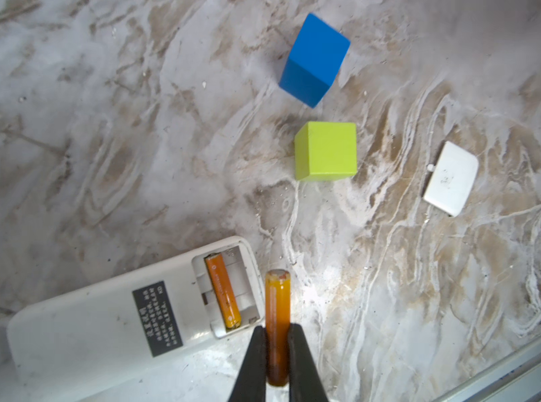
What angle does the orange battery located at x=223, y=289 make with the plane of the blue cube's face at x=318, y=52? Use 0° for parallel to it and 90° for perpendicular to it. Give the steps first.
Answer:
Ends: lower x=235, y=328; upper x=212, y=253
Axis, upper to lower (right, down, forward): x=0.30, y=0.95, z=0.05
Other normal: x=0.16, y=-0.04, z=-0.99
Result: 2 degrees.
